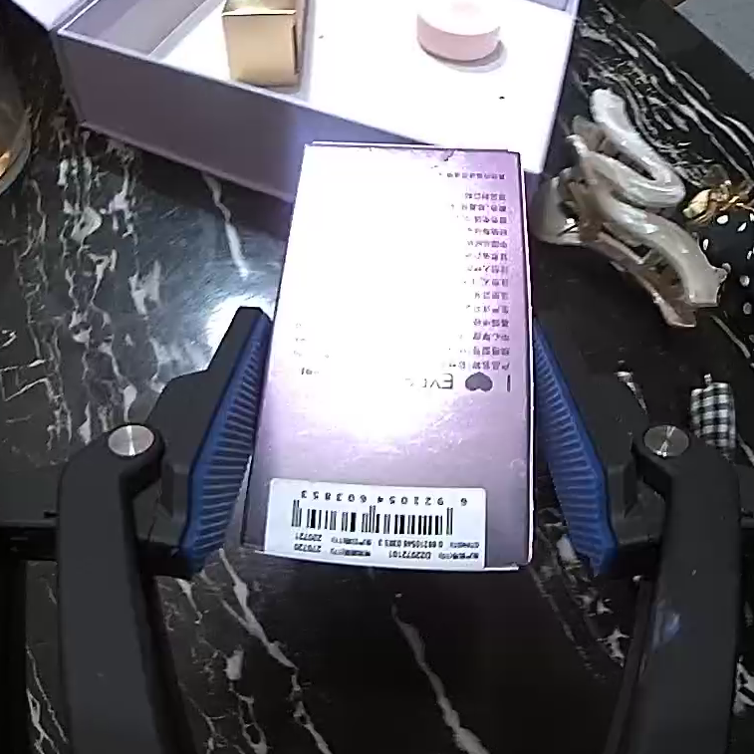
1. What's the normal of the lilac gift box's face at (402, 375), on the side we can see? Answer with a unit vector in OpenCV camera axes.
[-0.03, -0.28, -0.96]
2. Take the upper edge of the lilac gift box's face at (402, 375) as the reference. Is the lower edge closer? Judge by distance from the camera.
Yes.
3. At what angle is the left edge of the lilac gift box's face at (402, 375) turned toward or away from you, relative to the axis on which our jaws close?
1 deg away.
